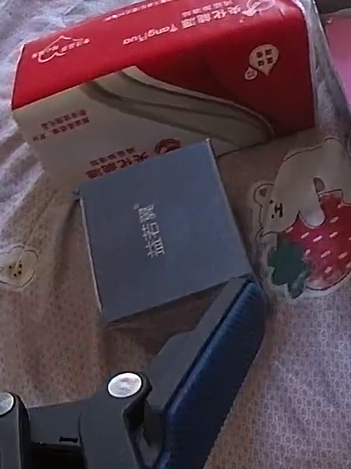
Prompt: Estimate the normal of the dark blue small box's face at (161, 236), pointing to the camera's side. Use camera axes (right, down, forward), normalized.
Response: (-0.26, -0.39, -0.88)

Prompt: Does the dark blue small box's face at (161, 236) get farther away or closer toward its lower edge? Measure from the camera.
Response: Closer

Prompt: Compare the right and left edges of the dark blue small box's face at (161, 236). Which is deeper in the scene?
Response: The left edge

